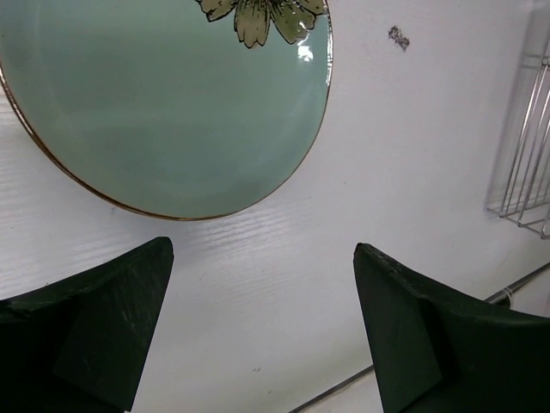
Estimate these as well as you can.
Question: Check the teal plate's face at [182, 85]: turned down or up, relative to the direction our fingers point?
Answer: up

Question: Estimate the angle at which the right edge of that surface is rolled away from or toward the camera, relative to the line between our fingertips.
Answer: away by 31 degrees

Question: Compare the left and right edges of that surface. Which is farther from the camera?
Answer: right

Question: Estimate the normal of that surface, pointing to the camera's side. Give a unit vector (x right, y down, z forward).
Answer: x=0.51, y=0.29, z=-0.81

